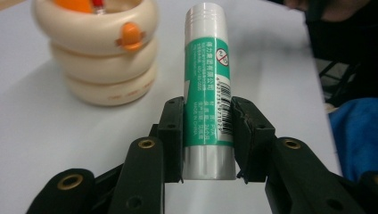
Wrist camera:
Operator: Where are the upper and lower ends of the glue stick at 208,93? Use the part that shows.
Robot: 209,2 and 206,179
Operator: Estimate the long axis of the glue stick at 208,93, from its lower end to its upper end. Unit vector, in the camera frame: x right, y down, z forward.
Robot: [0.03, -0.99, 0.15]
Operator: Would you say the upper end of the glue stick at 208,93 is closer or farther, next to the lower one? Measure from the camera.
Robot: farther
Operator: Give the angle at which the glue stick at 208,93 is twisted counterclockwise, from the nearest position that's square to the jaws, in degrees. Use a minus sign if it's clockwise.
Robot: -2
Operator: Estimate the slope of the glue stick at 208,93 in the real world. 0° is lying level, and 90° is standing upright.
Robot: 31 degrees
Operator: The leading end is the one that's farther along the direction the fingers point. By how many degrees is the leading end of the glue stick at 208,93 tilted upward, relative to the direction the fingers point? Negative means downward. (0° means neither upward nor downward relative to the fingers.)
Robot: 64
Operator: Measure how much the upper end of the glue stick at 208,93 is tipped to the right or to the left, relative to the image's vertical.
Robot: to the right by 1 degree
